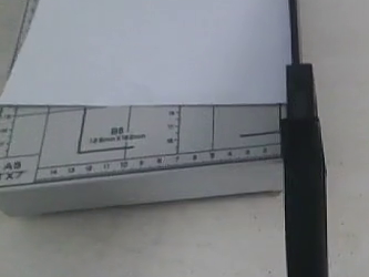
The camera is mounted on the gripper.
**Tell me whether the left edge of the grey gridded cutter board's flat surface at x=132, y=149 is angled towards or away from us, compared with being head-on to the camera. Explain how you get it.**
Normal (right, down, forward): [-0.31, -0.57, -0.76]
Result: Away from us.

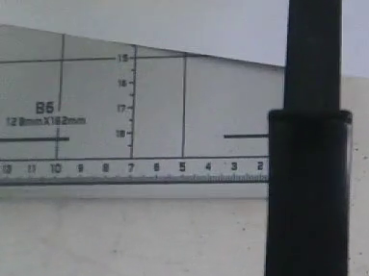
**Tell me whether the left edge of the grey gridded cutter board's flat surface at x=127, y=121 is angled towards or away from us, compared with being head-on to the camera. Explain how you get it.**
Normal (right, down, forward): [-0.34, -0.23, -0.91]
Result: Away from us.

